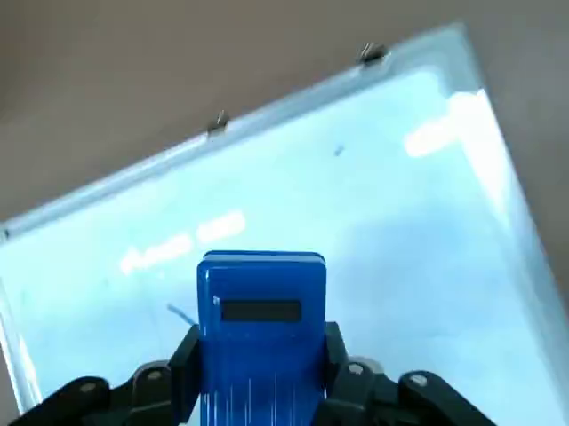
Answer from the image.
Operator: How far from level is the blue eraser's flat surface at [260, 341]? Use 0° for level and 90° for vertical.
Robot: 18 degrees
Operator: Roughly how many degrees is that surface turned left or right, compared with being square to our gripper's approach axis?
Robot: 3 degrees right
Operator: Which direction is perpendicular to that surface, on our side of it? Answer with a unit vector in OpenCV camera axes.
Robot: [0.04, 0.04, -1.00]
